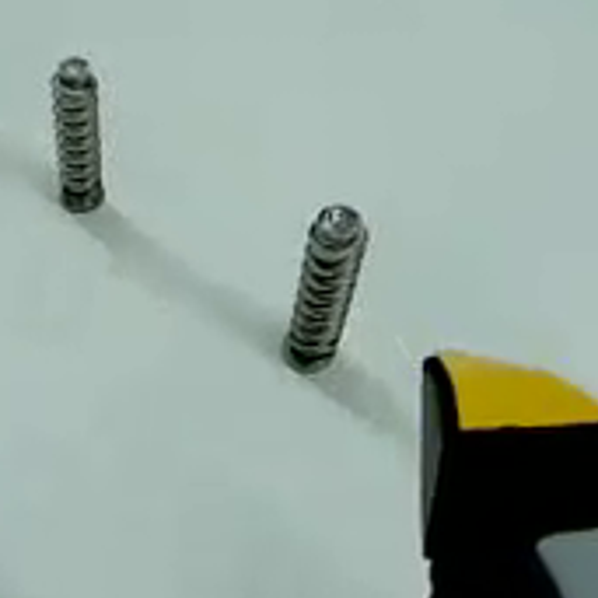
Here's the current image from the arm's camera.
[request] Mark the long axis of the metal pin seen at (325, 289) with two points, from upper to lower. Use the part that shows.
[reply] (344, 206) and (304, 372)
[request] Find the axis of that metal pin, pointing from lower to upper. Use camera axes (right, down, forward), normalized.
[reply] x=0.13, y=-0.64, z=-0.75
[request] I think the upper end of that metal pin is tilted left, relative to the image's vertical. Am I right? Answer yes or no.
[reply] no
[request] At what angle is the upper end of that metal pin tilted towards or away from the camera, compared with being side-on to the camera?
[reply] 49° towards the camera
